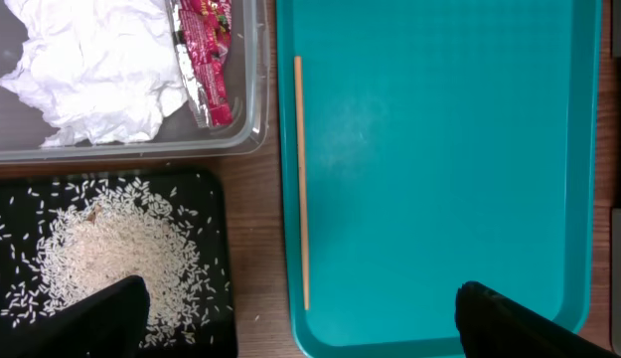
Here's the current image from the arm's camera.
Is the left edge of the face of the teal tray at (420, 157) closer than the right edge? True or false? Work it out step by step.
Normal (right, down, forward): [0.08, 0.08, -0.99]
Result: true
